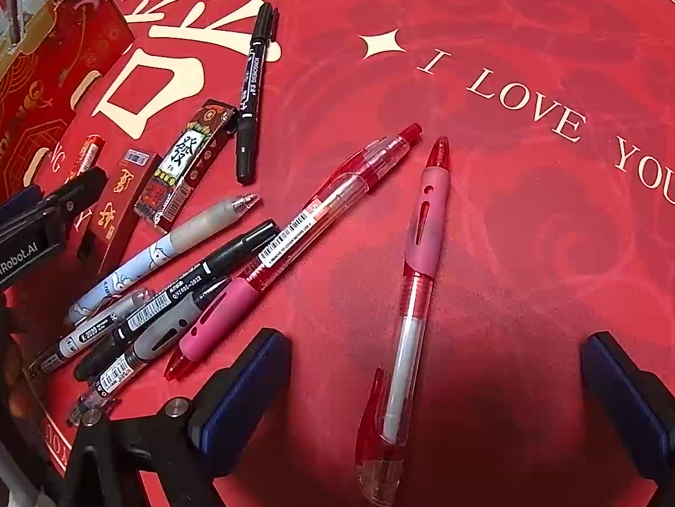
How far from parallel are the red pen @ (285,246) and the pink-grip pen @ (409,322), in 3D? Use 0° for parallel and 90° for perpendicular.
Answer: 29 deg
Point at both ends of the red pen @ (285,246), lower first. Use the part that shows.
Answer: (170,382) and (416,121)
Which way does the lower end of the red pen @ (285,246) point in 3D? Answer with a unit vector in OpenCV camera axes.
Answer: x=-0.69, y=0.72, z=-0.07
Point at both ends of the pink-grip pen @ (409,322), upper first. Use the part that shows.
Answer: (448,137) and (371,504)
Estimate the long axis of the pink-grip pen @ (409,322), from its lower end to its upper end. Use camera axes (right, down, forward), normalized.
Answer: x=0.26, y=-0.95, z=0.17
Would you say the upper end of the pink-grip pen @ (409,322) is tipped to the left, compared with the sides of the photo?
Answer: No
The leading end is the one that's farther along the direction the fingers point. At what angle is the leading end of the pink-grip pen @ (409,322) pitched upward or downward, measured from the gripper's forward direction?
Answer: 58 deg up
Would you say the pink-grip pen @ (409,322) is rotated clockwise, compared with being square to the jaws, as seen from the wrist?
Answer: Yes
